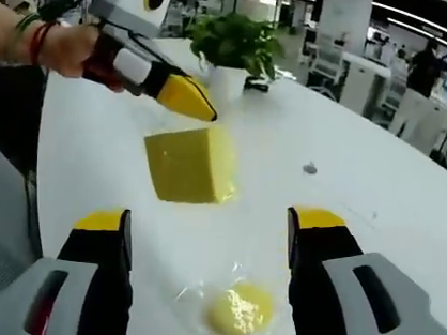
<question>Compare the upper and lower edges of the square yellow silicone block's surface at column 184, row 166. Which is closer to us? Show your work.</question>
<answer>Normal (right, down, forward): [-0.43, 0.25, -0.87]
Result: upper</answer>
